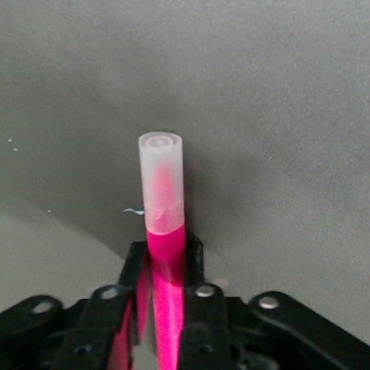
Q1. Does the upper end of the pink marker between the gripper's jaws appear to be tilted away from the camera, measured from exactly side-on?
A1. Nope.

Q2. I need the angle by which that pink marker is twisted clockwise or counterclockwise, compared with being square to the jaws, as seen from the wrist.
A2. 0°.

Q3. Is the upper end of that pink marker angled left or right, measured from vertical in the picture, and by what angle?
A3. Left by 3°.

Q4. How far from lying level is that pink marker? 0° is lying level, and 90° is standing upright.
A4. 4°.

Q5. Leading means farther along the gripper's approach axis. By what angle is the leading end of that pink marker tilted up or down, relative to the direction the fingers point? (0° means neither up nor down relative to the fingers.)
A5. Down by 75°.

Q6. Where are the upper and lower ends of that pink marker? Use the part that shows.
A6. 160,132 and 171,369

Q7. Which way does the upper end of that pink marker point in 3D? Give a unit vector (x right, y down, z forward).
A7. (-0.02, -0.89, -0.46)

